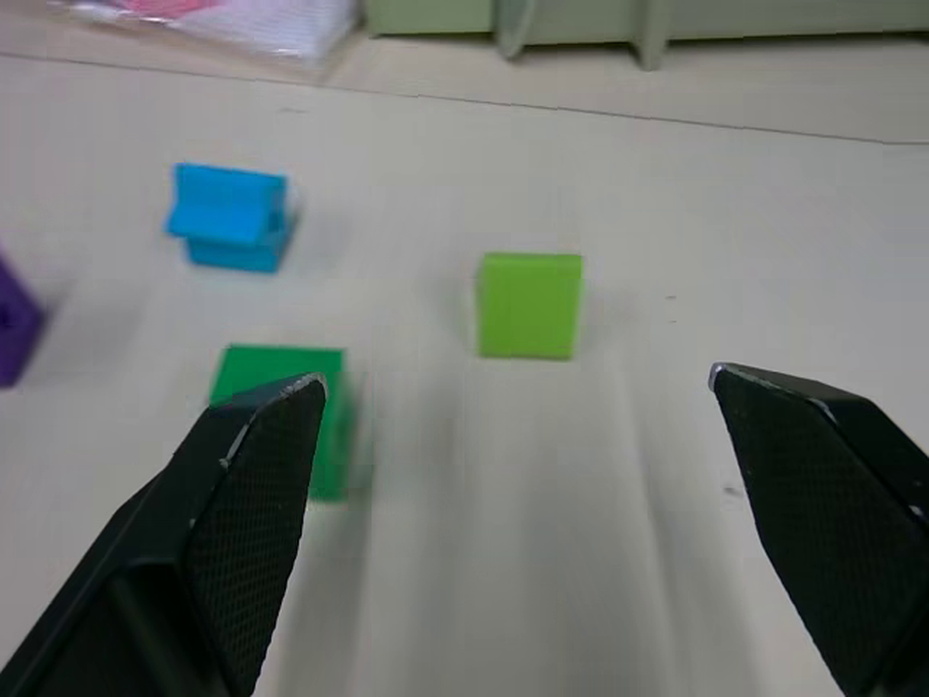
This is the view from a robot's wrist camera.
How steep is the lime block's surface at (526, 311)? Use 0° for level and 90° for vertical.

80 degrees

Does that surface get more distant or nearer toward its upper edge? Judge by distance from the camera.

Nearer

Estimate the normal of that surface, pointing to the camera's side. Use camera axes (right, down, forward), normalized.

[-0.03, 0.65, -0.76]

